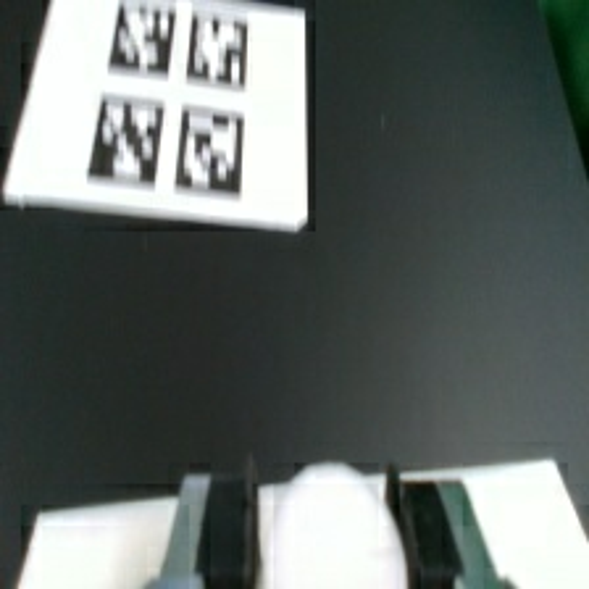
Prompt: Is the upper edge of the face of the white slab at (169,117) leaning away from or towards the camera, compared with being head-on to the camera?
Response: away from the camera

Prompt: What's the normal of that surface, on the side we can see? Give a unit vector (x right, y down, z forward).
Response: (0.10, -0.52, -0.85)

